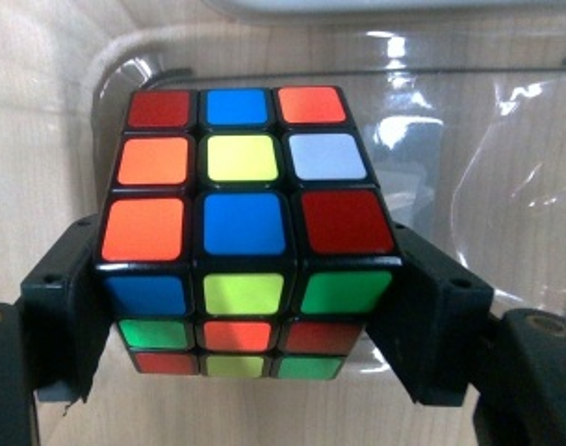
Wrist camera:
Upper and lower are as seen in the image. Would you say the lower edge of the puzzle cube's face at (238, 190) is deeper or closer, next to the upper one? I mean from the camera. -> closer
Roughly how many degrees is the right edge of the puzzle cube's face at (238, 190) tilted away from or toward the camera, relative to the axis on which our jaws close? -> 3 degrees toward
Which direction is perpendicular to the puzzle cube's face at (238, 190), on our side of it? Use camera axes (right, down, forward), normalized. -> x=0.13, y=-0.55, z=-0.83
